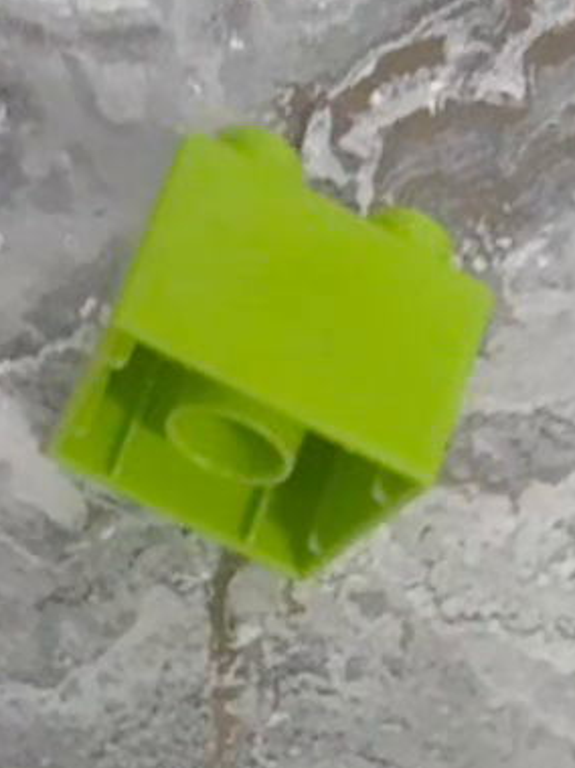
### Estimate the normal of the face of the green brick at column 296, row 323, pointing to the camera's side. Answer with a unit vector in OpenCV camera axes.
(0.33, -0.37, -0.87)

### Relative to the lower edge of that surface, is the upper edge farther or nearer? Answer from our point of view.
farther

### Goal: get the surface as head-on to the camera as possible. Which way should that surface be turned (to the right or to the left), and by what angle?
turn it 21 degrees left

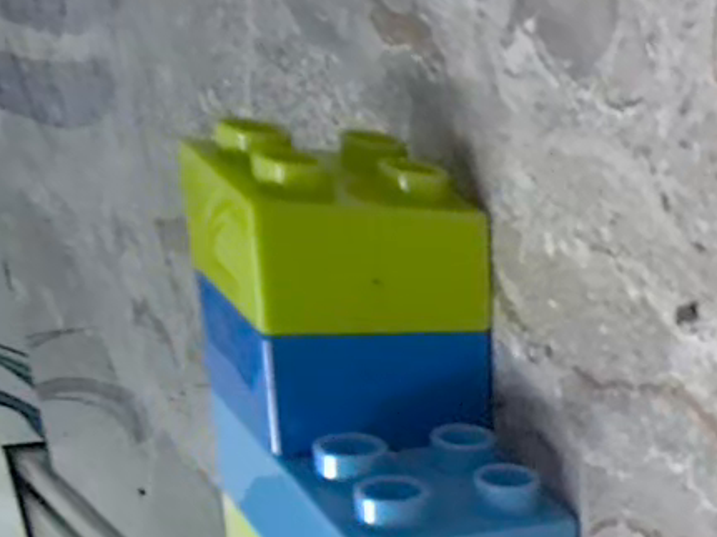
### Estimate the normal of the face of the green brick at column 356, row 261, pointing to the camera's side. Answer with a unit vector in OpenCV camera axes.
(0.28, 0.28, -0.92)

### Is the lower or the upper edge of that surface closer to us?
upper

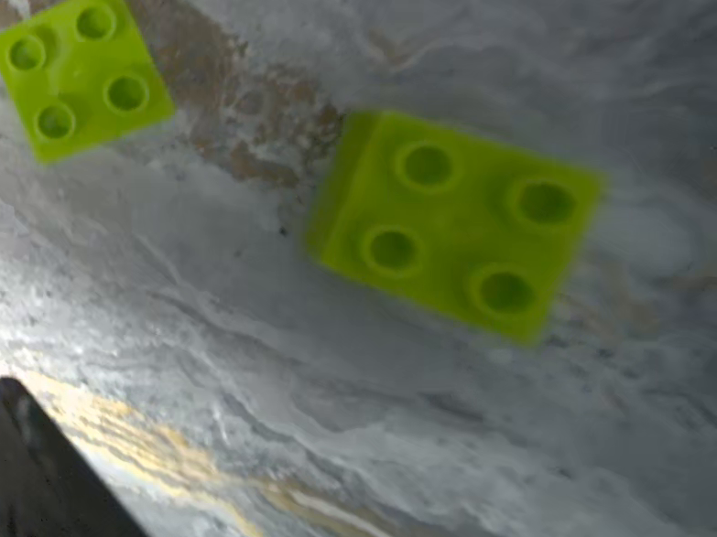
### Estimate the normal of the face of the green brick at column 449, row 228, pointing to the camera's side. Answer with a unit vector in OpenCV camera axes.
(0.18, 0.15, -0.97)

